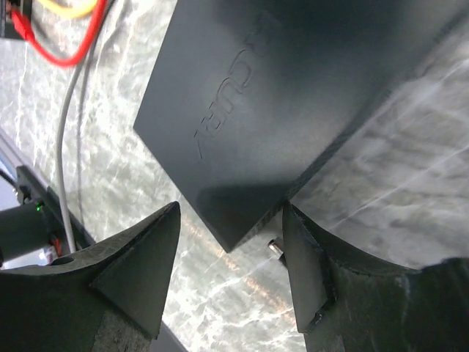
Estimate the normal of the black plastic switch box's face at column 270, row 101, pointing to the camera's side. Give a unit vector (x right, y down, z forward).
(-0.62, 0.25, -0.74)
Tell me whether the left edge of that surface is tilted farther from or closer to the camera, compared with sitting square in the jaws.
Farther.
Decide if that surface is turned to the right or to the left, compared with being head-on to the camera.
Left.
